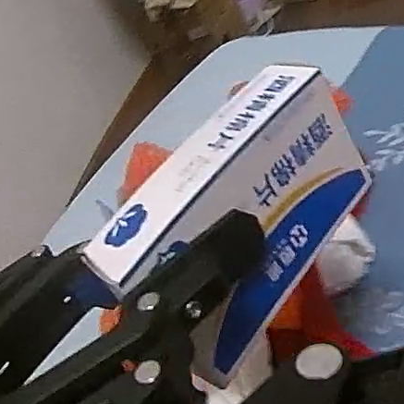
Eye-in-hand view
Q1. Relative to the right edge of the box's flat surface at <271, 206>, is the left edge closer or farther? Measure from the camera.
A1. closer

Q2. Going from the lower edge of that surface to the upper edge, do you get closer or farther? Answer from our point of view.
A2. closer

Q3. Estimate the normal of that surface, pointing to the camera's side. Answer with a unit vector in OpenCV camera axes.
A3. [0.46, 0.17, -0.87]

